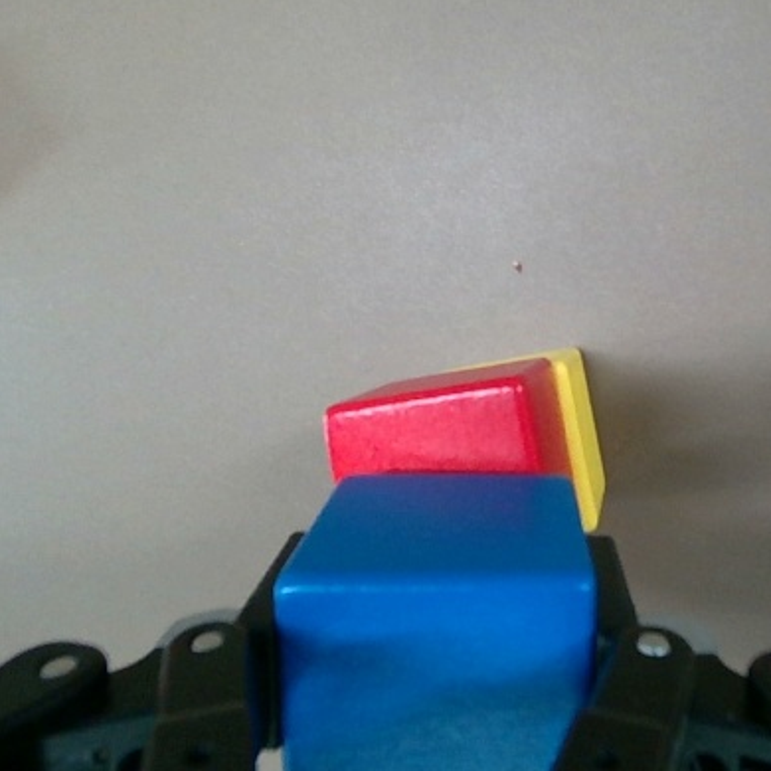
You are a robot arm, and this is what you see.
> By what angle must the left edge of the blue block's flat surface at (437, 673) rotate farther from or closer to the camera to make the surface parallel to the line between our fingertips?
Turn it 1 degree closer to the camera.
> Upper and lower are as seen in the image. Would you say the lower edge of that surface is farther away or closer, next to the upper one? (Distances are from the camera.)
Farther away.
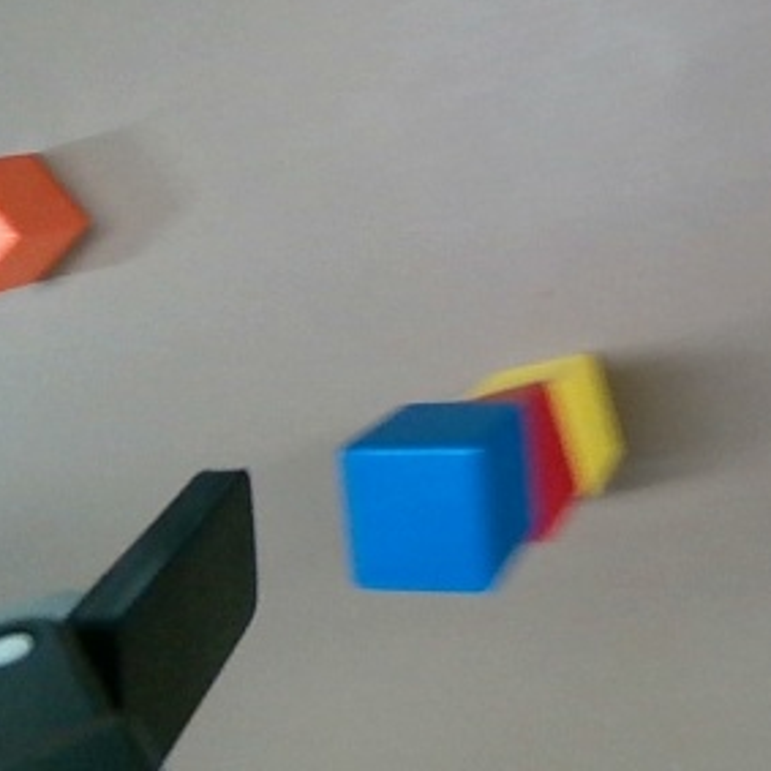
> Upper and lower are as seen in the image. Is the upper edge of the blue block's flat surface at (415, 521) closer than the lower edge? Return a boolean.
True
